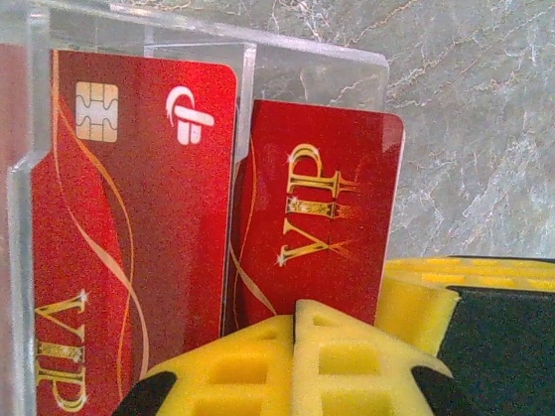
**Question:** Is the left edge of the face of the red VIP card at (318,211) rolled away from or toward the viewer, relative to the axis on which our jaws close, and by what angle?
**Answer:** toward by 5°

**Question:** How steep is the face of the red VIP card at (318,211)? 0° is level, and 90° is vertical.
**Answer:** 33°

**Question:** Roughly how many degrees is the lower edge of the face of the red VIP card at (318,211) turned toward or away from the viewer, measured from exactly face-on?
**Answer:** away by 13°

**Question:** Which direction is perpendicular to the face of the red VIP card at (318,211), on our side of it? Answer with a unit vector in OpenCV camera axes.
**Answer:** x=0.03, y=0.21, z=-0.98

